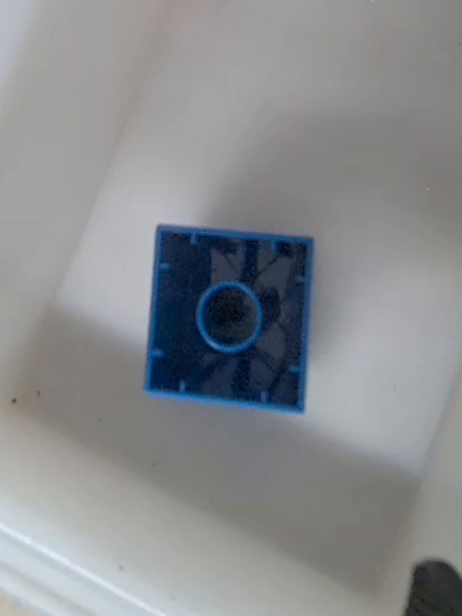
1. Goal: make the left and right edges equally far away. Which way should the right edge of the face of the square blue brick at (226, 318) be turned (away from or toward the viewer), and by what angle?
turn it 4° toward the viewer
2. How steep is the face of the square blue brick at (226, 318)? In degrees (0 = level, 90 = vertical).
12°
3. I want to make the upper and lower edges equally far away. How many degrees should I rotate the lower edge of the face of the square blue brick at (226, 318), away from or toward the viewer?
turn it 2° away from the viewer
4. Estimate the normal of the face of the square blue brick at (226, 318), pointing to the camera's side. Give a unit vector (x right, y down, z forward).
x=0.07, y=-0.05, z=-1.00
